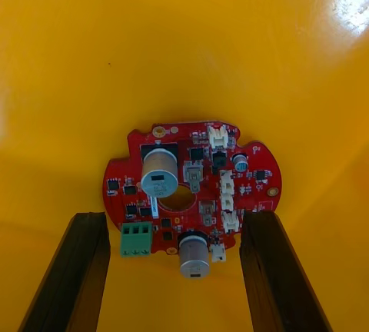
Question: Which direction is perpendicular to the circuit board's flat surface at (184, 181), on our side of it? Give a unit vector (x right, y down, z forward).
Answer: x=0.06, y=0.66, z=-0.75

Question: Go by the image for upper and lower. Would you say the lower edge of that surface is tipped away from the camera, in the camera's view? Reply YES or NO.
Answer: YES

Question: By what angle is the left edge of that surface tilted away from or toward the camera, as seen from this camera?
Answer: 5 degrees toward.

